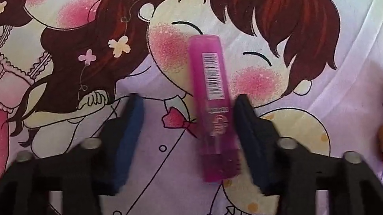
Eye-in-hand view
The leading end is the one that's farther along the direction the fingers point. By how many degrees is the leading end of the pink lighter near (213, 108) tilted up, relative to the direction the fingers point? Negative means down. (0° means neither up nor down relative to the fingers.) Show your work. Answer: Ends: upper (203, 34); lower (222, 182)
Axis, lower to upper (right, down, forward): [-0.10, -0.98, 0.17]
Fingers: [-0.03, -0.53, 0.85]
Result: 48
